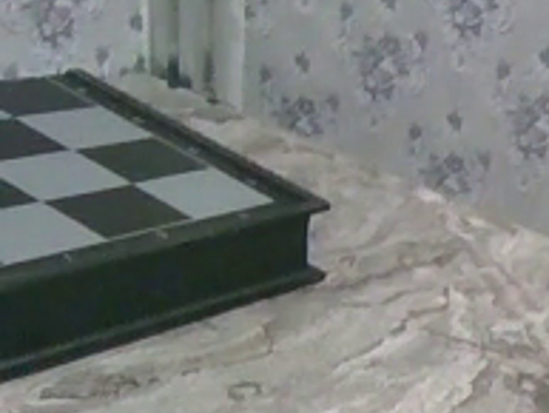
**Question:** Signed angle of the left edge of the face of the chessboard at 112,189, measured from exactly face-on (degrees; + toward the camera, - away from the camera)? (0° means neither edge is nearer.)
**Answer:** 1

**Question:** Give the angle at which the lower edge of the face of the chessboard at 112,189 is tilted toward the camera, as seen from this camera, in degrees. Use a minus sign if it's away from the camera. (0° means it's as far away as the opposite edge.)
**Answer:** 64

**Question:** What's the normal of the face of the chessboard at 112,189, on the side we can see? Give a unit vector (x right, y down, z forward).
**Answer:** x=0.06, y=-0.89, z=-0.44

